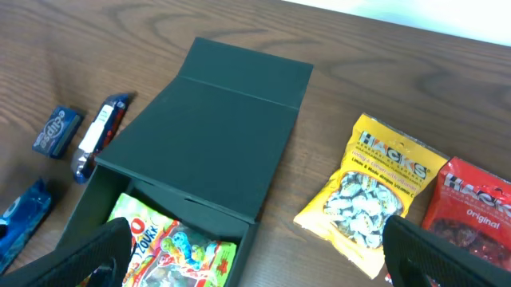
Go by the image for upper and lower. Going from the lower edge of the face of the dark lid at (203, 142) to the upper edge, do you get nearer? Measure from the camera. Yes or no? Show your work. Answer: Normal (right, down, forward): [0.06, -0.66, -0.75]
Result: No
